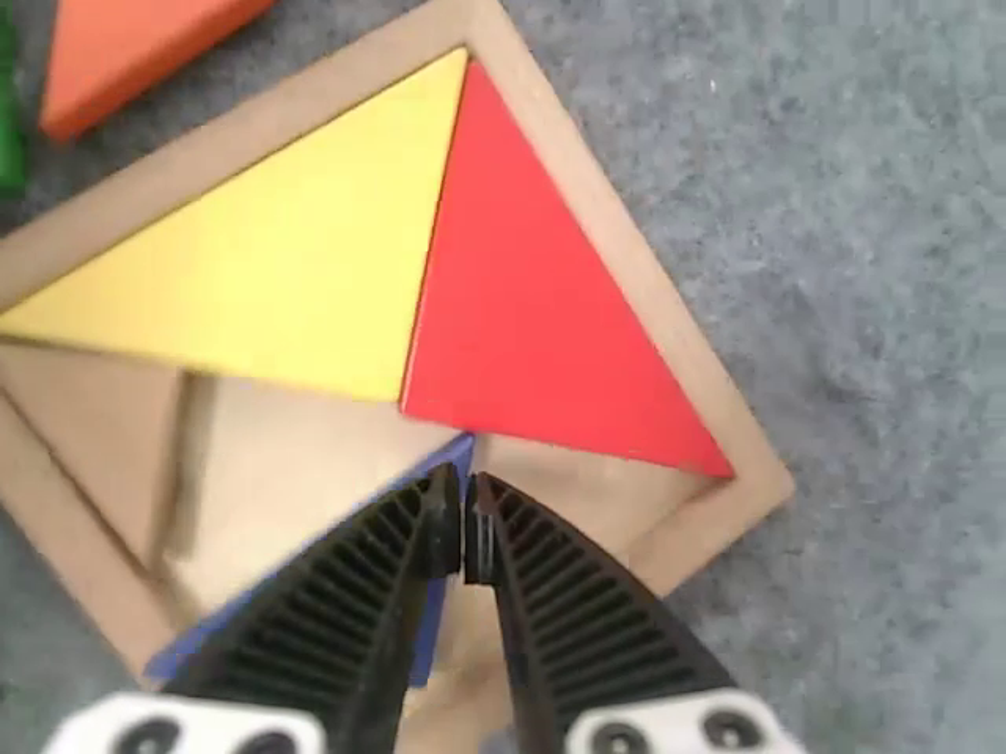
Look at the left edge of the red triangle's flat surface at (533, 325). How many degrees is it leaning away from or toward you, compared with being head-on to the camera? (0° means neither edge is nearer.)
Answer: 13° toward
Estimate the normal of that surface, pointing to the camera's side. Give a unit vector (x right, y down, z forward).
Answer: x=0.17, y=-0.04, z=-0.98
